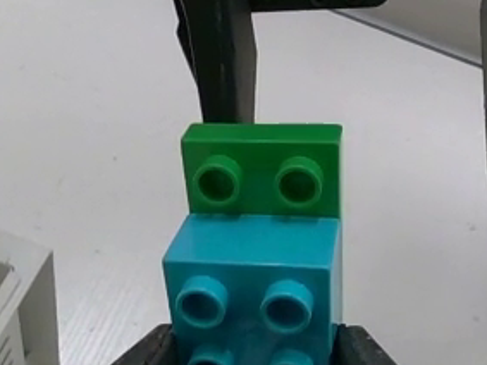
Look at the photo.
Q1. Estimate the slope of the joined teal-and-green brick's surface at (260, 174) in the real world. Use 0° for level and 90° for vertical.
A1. 62 degrees.

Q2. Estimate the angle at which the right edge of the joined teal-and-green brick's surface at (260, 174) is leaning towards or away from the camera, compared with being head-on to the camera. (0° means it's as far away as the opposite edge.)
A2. Towards the camera by 13 degrees.

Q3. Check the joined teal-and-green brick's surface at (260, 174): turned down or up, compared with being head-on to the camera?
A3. Down.

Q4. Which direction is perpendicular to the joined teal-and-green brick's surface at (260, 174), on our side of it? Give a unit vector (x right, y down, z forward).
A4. x=-0.23, y=0.28, z=-0.93

